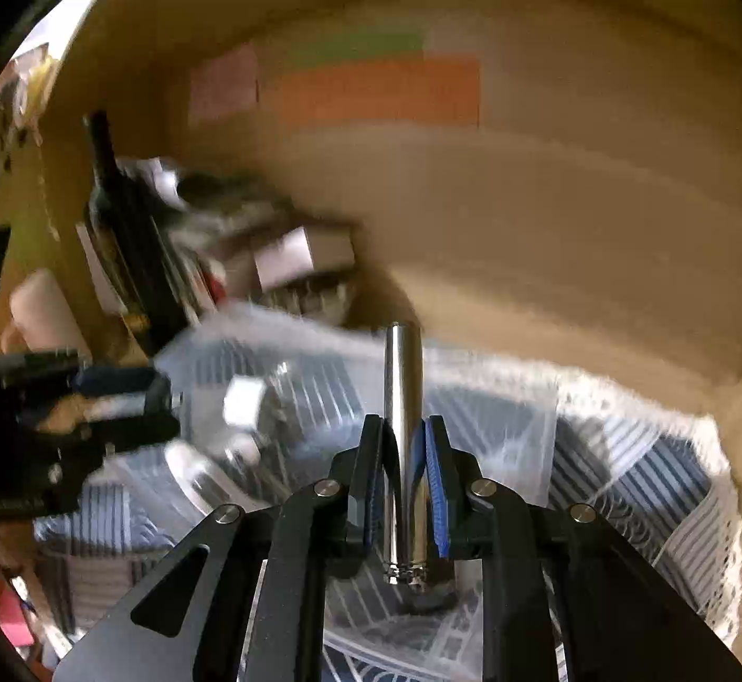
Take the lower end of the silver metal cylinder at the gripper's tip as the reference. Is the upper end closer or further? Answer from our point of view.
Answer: Further.
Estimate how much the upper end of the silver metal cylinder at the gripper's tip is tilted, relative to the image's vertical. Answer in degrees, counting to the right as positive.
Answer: 0
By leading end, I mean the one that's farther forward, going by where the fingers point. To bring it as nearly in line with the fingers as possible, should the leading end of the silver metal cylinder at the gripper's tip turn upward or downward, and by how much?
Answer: Turn it down by 47°.
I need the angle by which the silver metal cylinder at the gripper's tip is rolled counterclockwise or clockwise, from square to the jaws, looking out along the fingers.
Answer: 0°.
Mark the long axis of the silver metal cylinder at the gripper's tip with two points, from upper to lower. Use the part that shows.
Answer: (405, 323) and (404, 586)
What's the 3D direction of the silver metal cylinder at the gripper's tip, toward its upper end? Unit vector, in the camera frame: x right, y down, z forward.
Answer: (0.05, -0.87, 0.49)
